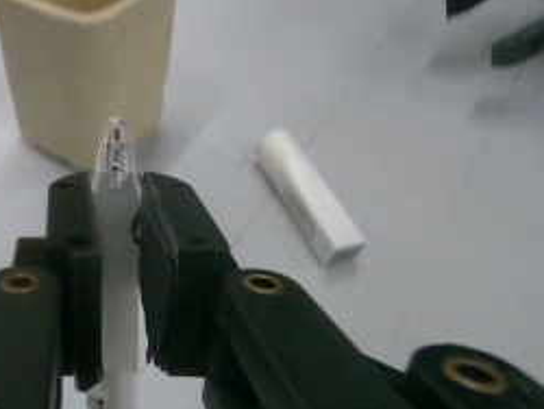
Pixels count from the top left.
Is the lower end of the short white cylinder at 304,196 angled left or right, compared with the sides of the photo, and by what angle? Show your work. Ends: lower 346,260; upper 264,134
Result: 33 degrees right
